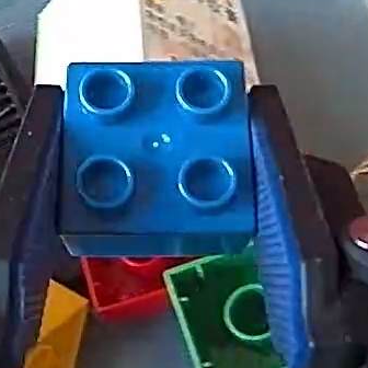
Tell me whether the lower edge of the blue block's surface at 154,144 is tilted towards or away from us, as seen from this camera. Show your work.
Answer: Normal (right, down, forward): x=0.02, y=-0.21, z=-0.98
Result: towards us
